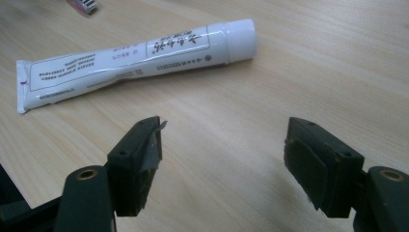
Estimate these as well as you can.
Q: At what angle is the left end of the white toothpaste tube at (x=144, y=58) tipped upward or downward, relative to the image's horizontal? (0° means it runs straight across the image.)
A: down by 12 deg
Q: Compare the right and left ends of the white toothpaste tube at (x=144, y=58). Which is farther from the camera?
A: left
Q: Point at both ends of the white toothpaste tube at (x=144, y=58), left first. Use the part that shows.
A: (x=6, y=88) and (x=255, y=34)
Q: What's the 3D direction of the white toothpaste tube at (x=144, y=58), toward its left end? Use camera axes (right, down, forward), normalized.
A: x=-0.97, y=0.15, z=0.18
